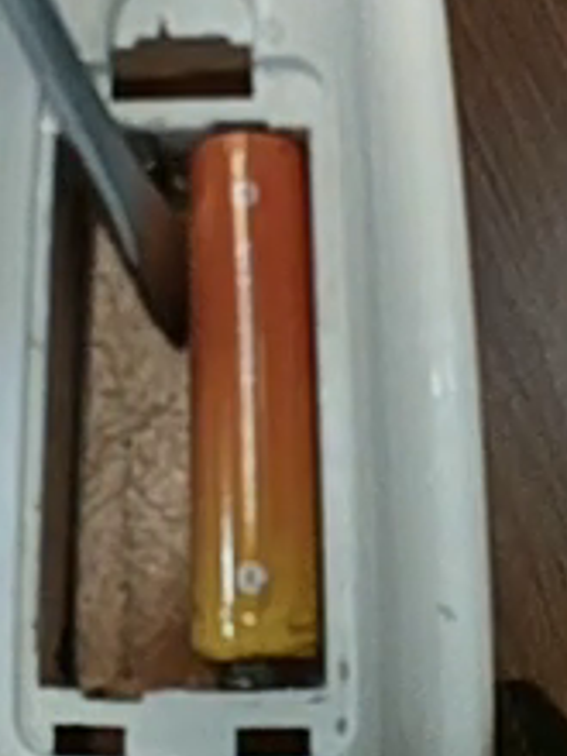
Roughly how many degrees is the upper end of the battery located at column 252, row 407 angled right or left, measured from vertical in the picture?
Left by 1 deg.
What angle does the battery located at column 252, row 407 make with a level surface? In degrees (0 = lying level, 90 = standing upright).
6 deg.
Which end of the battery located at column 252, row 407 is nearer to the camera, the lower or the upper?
Lower.
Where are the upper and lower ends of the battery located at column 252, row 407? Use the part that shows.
column 244, row 131 and column 257, row 682
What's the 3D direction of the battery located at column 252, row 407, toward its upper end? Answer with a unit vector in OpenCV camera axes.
(-0.03, -0.98, 0.20)
